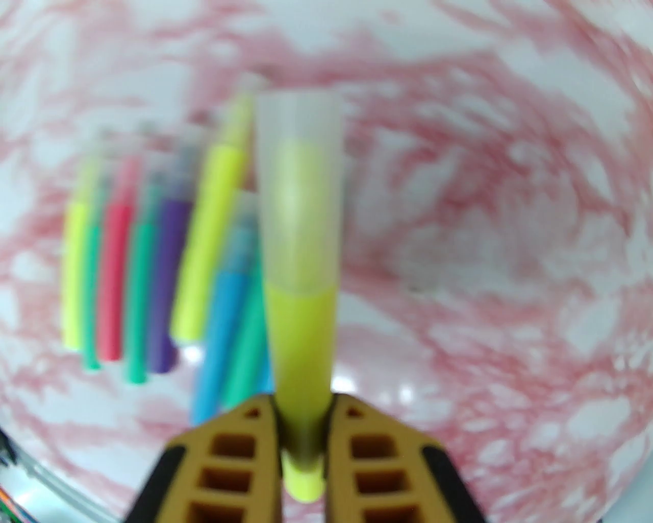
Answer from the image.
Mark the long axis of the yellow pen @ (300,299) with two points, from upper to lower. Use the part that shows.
(298,90) and (304,502)
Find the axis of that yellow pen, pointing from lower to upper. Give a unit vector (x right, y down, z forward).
[0.02, -0.92, -0.40]
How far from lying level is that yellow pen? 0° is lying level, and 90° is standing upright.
14 degrees
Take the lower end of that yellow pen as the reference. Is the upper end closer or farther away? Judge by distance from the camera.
closer
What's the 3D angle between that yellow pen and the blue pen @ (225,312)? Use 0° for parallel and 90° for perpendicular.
21 degrees
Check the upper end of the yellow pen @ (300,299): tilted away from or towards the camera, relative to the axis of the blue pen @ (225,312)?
towards
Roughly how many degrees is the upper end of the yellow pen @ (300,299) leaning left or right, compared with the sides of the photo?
left by 1 degree
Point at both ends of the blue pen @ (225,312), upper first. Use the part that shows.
(254,194) and (202,428)
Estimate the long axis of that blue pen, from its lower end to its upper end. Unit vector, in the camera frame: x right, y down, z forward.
[0.28, -0.95, -0.14]
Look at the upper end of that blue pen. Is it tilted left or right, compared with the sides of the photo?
right
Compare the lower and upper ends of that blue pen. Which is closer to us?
upper
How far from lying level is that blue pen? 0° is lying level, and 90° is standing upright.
2 degrees
